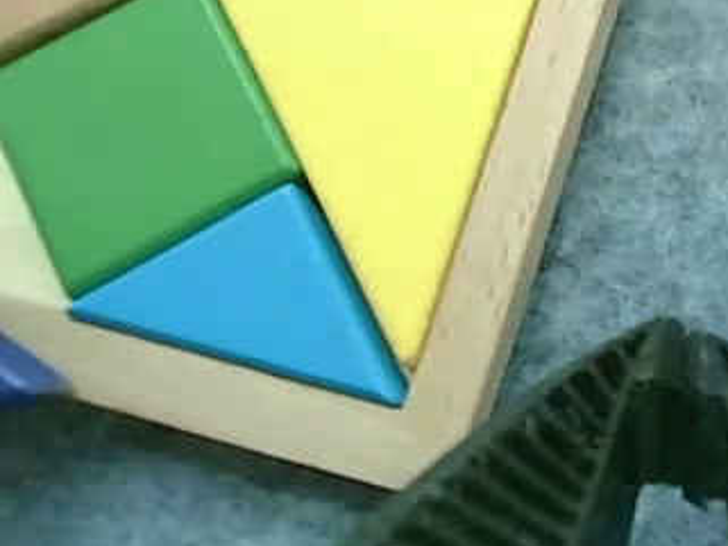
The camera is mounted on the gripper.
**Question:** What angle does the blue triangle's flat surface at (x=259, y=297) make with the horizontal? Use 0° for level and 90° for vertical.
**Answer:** 2 deg

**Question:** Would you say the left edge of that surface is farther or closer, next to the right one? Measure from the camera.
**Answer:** Farther

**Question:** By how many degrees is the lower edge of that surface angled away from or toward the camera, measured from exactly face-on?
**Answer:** 4 deg toward

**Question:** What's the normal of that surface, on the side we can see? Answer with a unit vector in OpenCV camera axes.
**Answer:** (-0.35, -0.08, -0.93)

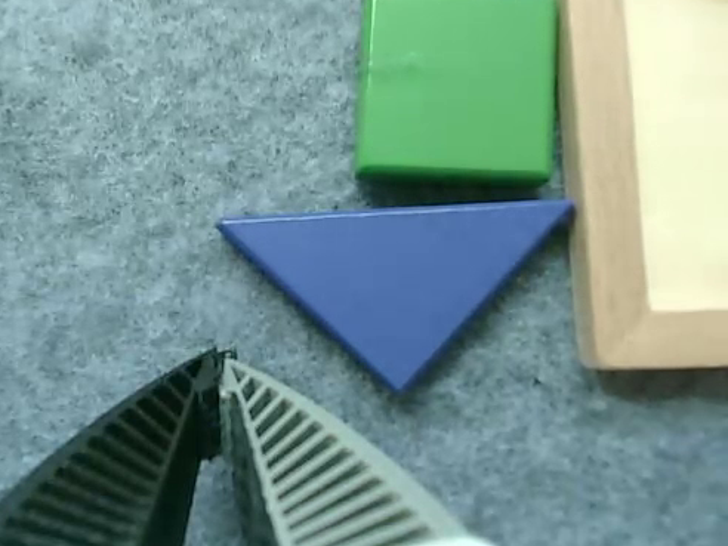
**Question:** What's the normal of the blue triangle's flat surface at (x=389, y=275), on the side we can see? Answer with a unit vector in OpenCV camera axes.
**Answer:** (0.07, -0.04, -1.00)

